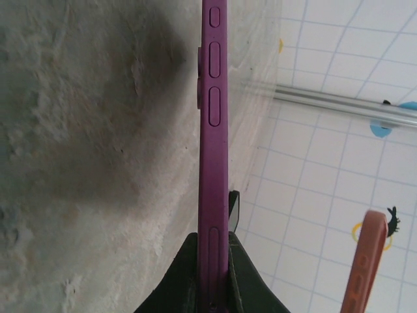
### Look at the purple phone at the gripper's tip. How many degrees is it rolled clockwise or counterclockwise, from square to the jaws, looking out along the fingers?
1 degree CW

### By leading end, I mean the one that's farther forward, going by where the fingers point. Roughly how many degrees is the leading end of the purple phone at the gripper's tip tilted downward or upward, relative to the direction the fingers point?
53 degrees up

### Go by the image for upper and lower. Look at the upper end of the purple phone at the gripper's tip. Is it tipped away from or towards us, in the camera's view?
away

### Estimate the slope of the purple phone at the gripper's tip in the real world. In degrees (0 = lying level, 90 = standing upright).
17 degrees

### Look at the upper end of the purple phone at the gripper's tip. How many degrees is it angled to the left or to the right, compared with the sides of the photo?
0 degrees

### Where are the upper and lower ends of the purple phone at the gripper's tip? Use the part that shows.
(213, 0) and (214, 312)

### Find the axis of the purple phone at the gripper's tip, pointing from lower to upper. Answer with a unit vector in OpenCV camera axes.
(0.00, -0.98, 0.18)

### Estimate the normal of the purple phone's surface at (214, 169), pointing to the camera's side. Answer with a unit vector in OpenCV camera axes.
(0.13, -0.18, -0.98)

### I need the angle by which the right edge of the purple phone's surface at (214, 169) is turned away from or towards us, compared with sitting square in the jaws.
8 degrees away

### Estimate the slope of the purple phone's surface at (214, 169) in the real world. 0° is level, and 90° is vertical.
69 degrees

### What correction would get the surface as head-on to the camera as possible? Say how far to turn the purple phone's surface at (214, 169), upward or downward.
turn it 7 degrees down

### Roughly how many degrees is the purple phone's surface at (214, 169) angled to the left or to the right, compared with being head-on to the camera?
9 degrees right

